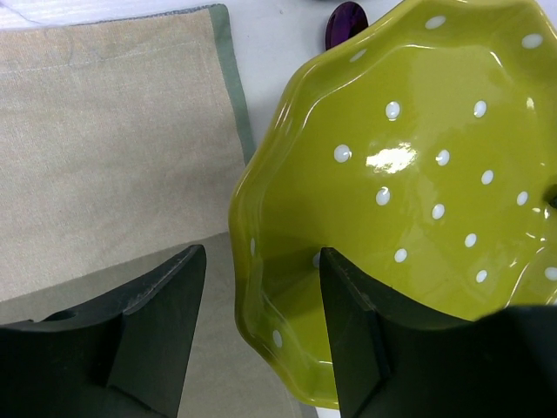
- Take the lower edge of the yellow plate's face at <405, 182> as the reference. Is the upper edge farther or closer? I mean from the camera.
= Closer
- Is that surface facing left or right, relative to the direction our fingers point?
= Right
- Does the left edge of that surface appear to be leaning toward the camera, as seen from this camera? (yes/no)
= Yes
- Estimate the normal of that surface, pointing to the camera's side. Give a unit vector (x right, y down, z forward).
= [0.30, 0.23, -0.92]
